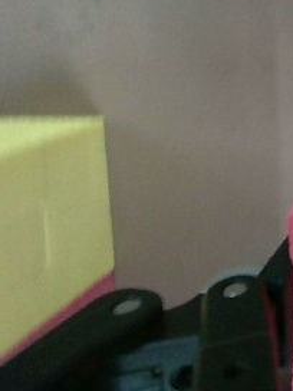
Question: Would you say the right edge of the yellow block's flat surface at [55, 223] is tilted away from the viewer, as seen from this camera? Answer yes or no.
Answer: yes

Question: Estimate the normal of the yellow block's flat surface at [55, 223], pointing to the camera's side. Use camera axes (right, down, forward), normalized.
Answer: [0.86, 0.05, -0.50]

